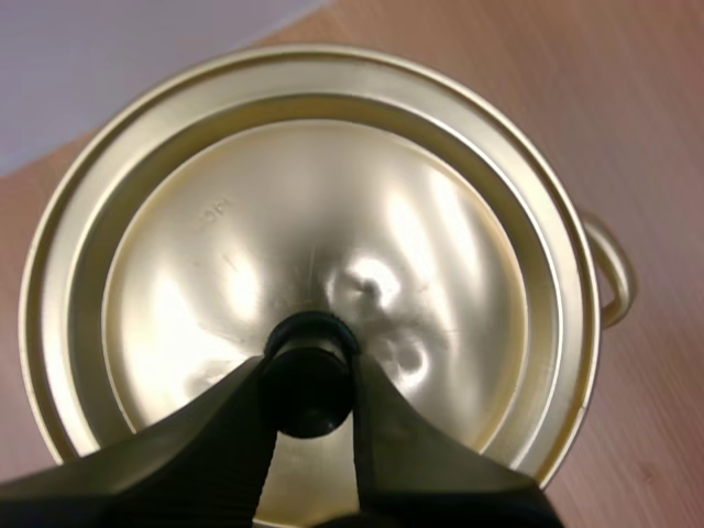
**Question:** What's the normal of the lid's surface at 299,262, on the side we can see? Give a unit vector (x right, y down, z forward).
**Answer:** x=-0.02, y=0.04, z=-1.00

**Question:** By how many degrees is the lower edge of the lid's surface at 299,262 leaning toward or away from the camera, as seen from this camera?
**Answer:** away by 2°

